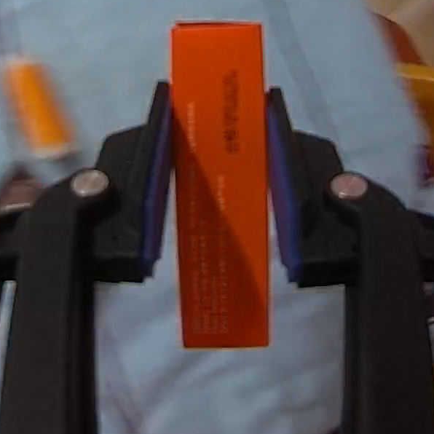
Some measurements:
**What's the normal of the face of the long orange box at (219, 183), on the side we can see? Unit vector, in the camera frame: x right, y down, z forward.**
(0.00, 0.23, -0.97)

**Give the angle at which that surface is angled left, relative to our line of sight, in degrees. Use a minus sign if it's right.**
0

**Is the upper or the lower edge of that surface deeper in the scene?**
lower

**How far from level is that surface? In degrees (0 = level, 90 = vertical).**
22 deg

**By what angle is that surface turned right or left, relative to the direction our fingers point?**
left by 1 deg

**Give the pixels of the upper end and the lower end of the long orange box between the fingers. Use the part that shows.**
(216, 20) and (228, 349)

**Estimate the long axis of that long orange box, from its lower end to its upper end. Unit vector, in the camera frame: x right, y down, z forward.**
(-0.03, -0.97, -0.23)

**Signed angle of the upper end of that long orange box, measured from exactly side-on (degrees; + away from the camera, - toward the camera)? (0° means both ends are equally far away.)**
-11

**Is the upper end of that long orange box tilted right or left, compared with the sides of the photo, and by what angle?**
left by 2 deg

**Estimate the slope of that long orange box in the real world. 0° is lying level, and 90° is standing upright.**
16 deg

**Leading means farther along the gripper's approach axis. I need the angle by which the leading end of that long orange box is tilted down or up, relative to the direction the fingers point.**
up by 60 deg

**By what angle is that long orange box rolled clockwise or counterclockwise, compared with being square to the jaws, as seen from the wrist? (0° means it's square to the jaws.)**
counterclockwise by 2 deg

